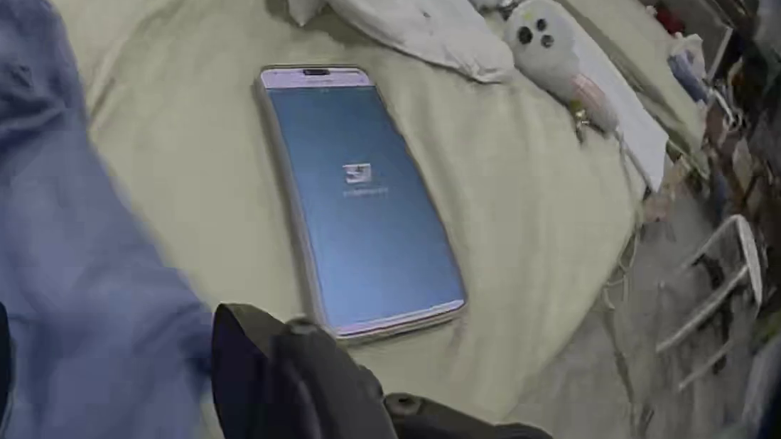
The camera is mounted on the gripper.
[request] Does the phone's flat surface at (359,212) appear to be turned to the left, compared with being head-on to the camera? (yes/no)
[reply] No.
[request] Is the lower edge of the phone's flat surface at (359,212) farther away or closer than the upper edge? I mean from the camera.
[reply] Closer.
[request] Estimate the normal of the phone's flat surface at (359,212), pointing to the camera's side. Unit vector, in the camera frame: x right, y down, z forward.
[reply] x=0.44, y=-0.51, z=-0.74
